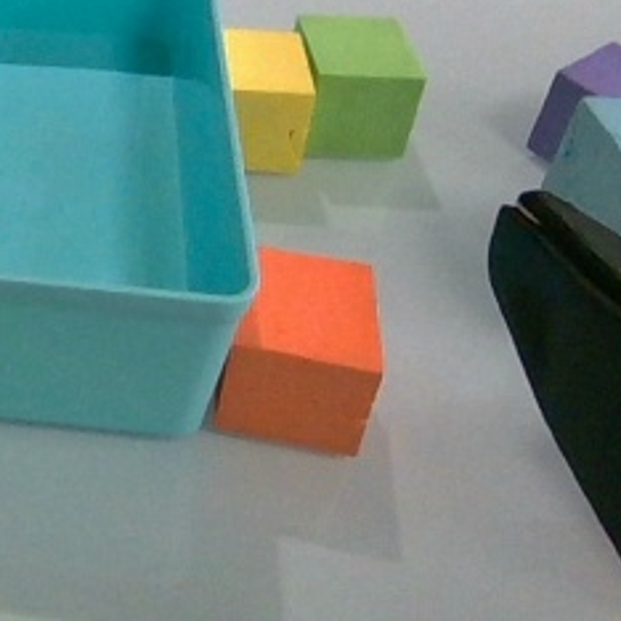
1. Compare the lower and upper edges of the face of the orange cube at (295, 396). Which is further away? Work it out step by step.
Normal (right, down, forward): x=0.01, y=0.75, z=-0.66
Result: The lower edge.
